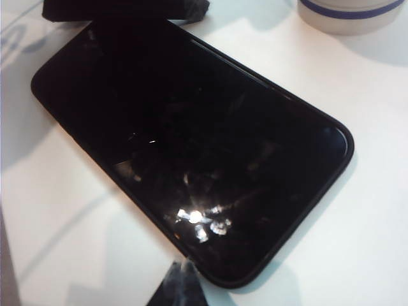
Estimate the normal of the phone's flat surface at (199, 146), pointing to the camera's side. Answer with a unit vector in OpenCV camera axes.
x=-0.24, y=-0.39, z=-0.89

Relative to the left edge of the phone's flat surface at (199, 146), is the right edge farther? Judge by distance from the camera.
No.

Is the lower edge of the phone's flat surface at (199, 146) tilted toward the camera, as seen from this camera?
Yes.

